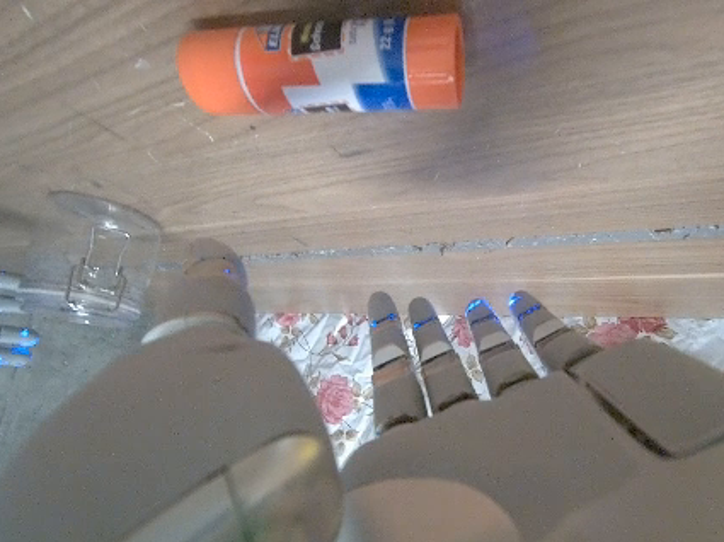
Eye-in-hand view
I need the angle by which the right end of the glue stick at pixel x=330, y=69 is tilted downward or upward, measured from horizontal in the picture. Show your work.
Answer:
Ends: right x=461, y=63; left x=180, y=77
Result: 3° up
